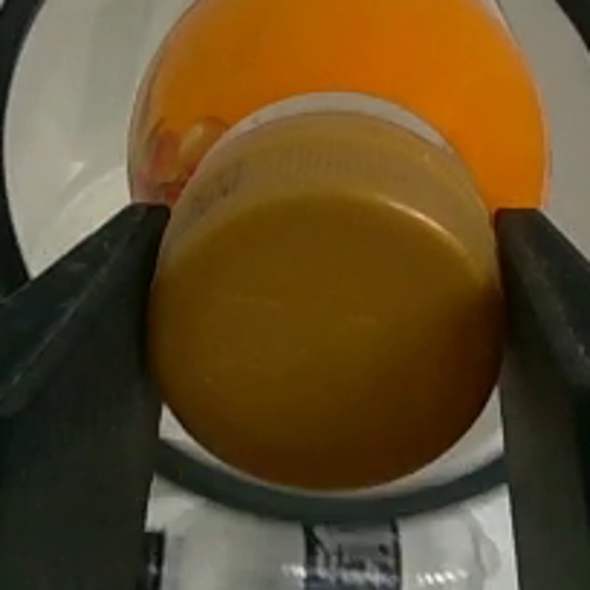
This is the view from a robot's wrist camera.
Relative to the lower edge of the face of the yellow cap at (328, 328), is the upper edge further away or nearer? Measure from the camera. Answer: Nearer.
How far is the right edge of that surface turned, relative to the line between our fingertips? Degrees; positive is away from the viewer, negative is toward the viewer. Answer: 1
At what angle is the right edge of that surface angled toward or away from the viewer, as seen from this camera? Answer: Toward by 1°.
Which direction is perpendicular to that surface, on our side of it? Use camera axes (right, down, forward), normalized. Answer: x=-0.05, y=0.41, z=-0.91
